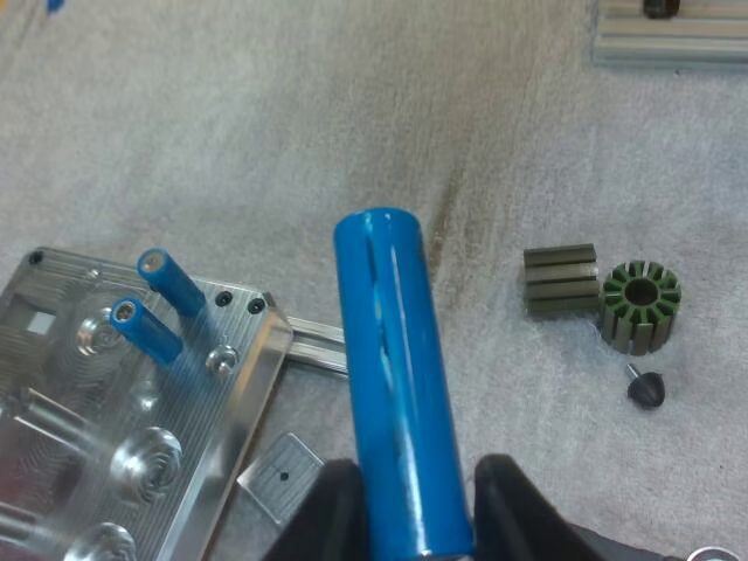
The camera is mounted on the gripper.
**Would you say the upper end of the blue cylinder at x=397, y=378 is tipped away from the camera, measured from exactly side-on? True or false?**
True

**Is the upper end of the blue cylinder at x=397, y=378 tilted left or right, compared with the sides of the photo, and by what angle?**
Left by 7 degrees

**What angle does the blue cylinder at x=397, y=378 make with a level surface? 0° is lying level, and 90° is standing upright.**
5 degrees

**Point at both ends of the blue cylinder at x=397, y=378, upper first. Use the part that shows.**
x=374, y=208 and x=420, y=560

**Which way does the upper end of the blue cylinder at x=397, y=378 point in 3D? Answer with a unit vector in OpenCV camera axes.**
x=-0.11, y=-0.89, z=0.45

